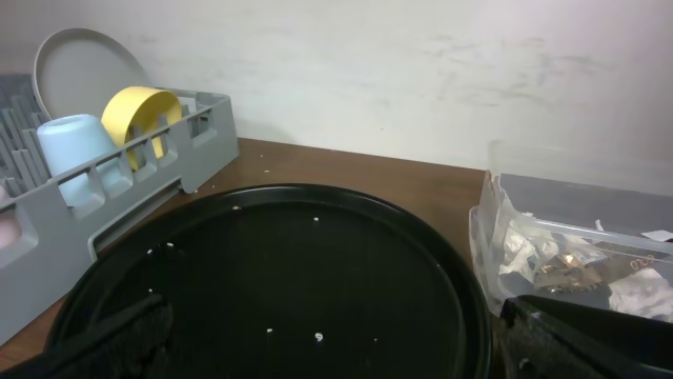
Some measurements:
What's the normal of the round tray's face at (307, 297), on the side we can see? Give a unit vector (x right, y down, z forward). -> (0.04, -0.87, -0.49)
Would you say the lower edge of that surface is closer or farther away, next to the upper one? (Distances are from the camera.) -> closer
